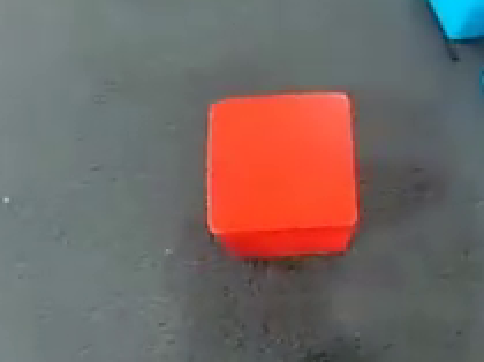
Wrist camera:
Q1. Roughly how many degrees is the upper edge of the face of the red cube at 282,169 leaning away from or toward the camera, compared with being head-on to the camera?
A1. 20 degrees away from the camera.

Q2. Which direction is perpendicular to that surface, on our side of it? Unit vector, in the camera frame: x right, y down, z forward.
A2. [-0.16, -0.33, -0.93]

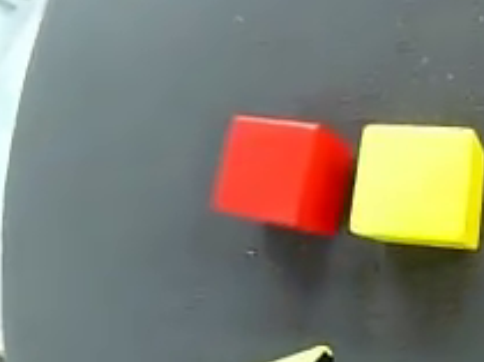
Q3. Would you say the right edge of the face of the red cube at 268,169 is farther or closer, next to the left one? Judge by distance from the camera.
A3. Closer.

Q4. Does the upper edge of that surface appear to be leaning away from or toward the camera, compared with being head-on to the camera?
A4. Away from the camera.

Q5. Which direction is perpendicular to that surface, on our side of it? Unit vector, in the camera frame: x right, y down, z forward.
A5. [-0.52, -0.24, -0.82]

